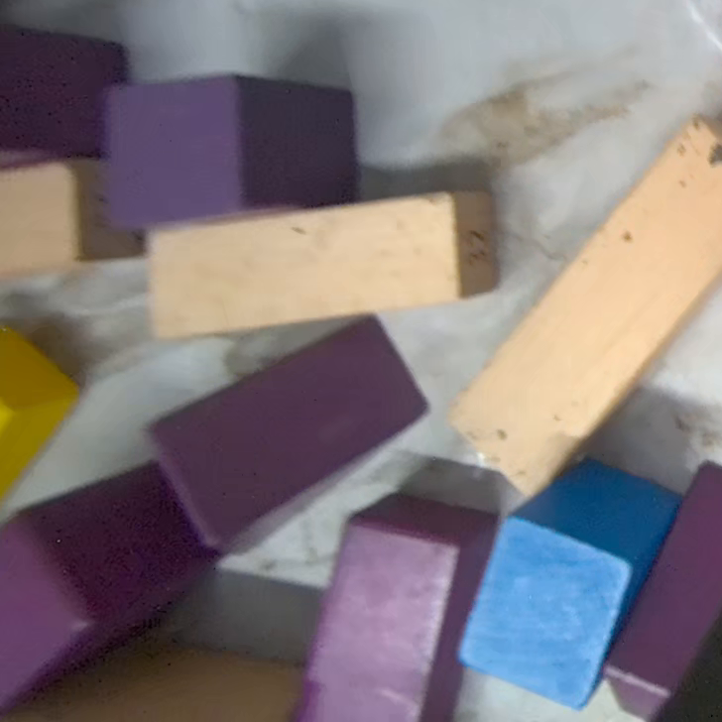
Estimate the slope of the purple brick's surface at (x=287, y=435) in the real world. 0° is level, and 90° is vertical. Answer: 46°
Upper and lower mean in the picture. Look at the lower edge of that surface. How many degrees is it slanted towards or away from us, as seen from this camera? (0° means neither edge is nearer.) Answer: 10° towards us
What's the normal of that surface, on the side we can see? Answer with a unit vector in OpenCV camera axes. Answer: [0.00, -0.23, -0.97]
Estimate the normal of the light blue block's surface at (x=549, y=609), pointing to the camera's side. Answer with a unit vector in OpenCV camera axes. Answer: [-0.65, 0.15, -0.75]
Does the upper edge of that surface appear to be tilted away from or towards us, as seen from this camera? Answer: towards us
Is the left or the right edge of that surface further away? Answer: the left edge
